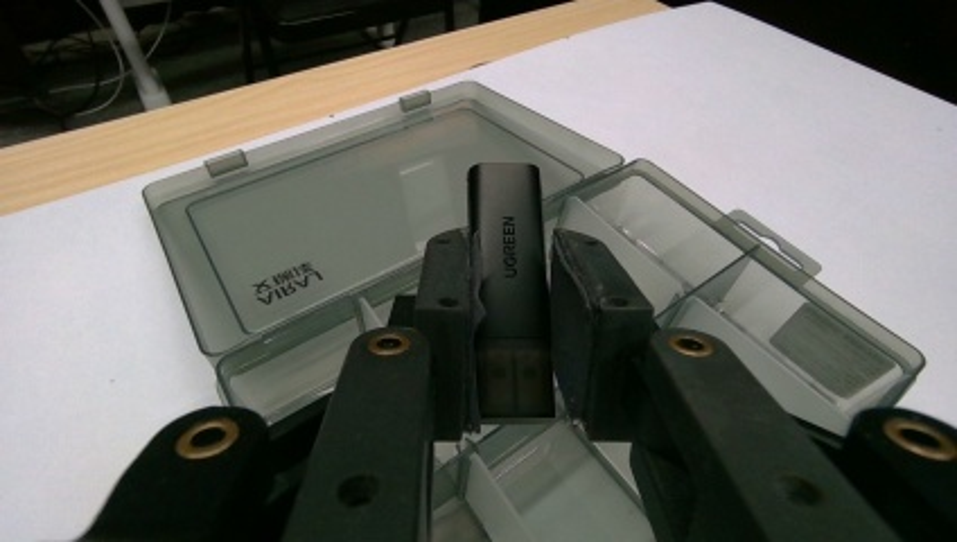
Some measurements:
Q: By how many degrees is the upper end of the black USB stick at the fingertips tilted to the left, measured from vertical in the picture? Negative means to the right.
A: 2
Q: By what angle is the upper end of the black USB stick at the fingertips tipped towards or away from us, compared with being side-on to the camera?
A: 17 degrees away
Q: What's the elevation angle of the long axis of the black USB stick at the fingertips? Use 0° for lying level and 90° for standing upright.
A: 21 degrees
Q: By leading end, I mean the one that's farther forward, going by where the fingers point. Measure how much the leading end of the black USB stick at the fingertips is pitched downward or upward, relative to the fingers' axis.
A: 54 degrees up
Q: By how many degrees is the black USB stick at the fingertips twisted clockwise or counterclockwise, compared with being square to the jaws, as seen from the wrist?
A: 1 degree CCW
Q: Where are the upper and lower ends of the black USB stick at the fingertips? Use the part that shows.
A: (507,163) and (516,418)
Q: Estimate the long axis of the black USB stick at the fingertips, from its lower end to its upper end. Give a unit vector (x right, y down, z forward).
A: x=-0.01, y=-0.95, z=0.31
